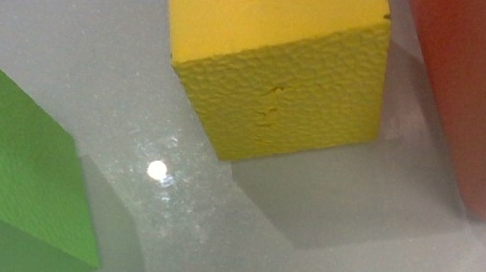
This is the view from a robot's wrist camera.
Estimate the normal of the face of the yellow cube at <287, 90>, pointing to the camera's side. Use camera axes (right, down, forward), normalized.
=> [0.04, 0.87, -0.50]
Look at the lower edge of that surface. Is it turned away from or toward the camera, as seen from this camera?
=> Away.
